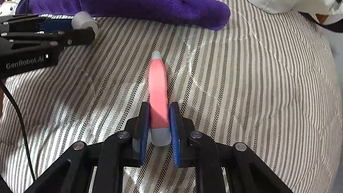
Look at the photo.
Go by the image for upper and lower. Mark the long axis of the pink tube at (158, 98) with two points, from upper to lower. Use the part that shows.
(156, 51) and (161, 146)

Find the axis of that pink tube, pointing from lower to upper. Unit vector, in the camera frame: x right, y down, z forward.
(-0.08, -0.97, 0.25)

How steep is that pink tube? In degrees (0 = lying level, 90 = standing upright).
2 deg.

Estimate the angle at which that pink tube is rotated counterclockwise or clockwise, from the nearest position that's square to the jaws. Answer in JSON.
{"direction": "CCW", "degrees": 4}

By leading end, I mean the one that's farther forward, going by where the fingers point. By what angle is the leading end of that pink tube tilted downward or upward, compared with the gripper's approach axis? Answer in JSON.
{"direction": "up", "degrees": 50}

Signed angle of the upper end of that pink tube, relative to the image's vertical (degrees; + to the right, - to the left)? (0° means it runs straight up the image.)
-3

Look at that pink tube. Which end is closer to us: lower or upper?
Lower.

